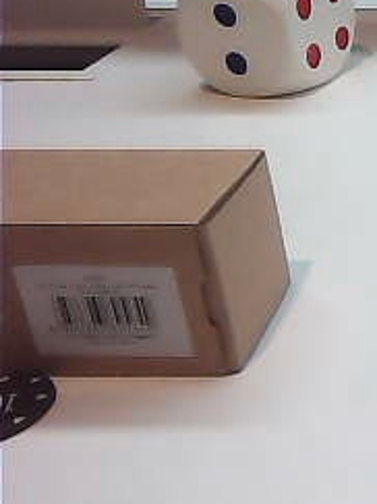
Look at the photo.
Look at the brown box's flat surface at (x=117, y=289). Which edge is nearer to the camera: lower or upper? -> Upper
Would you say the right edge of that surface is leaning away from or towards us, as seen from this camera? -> Towards
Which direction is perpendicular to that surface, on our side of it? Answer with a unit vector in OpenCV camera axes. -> [-0.40, 0.48, -0.78]
